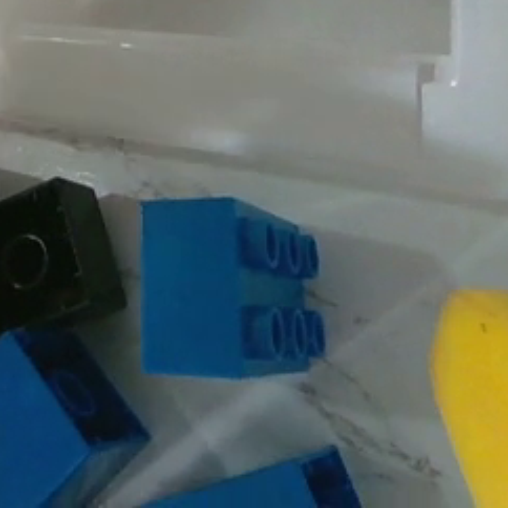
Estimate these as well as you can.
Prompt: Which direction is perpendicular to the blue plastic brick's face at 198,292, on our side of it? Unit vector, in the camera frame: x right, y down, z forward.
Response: (-0.28, -0.06, -0.96)

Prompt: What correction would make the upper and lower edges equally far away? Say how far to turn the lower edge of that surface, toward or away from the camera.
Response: Turn it away from the camera by 2 deg.

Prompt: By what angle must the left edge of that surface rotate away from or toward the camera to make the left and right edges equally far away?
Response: Turn it toward the camera by 20 deg.

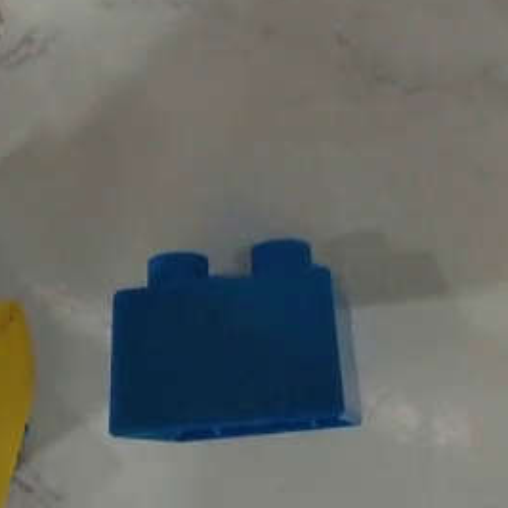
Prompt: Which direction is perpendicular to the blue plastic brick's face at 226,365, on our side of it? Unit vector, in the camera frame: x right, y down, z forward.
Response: (-0.16, 0.12, -0.98)

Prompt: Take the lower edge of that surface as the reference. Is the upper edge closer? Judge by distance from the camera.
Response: Yes.

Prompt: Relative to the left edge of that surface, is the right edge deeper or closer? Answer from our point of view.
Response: Closer.

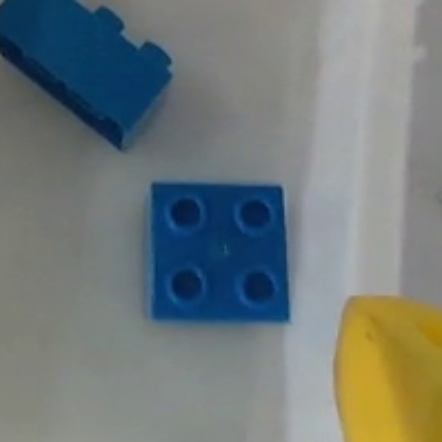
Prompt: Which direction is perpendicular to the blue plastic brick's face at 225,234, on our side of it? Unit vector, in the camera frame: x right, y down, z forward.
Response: (0.13, -0.13, -0.98)

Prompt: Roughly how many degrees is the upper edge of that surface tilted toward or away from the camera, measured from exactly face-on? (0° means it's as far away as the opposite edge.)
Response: Away by 7 deg.

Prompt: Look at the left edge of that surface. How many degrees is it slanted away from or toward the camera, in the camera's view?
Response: Toward by 8 deg.

